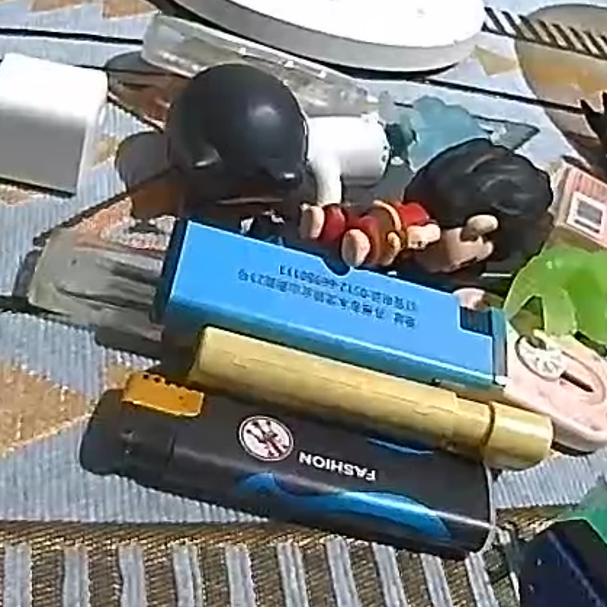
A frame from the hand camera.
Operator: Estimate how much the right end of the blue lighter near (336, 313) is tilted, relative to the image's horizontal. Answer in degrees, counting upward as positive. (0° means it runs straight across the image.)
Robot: -17
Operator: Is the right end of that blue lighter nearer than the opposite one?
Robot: no
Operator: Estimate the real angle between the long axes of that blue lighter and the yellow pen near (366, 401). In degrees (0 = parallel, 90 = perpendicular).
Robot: 2°
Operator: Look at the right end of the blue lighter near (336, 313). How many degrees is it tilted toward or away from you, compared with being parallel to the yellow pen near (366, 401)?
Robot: 0°
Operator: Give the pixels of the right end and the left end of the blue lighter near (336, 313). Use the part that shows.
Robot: (505, 366) and (167, 260)
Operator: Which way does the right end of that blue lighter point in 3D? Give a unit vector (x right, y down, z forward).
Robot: (0.94, 0.30, 0.14)
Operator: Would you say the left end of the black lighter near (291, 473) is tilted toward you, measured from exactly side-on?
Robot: yes
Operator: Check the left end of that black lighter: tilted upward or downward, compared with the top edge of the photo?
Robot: up
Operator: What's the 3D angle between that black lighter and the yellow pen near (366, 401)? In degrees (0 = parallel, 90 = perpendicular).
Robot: 1°
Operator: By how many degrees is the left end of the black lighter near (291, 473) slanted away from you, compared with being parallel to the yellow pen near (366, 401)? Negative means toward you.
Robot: 0
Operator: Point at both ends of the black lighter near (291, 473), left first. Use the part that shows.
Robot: (87, 418) and (496, 521)
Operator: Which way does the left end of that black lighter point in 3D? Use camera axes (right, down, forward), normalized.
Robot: (-0.96, -0.26, -0.14)
